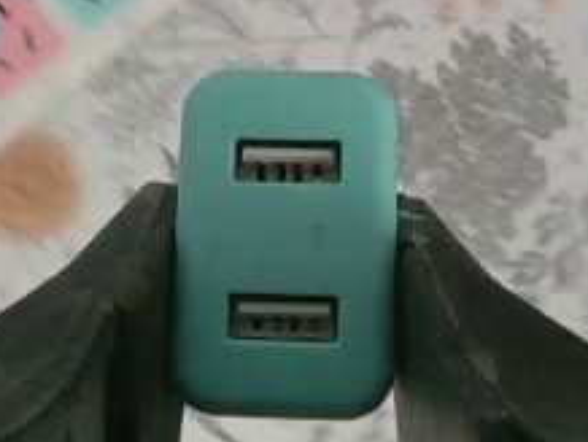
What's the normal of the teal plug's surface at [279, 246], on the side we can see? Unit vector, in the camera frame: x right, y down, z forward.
x=0.02, y=-0.05, z=-1.00

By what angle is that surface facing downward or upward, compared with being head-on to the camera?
Upward by 1°.

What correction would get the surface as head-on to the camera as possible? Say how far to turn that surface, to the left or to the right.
0°.

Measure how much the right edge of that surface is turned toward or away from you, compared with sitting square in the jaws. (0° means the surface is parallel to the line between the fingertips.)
Away from me by 1°.

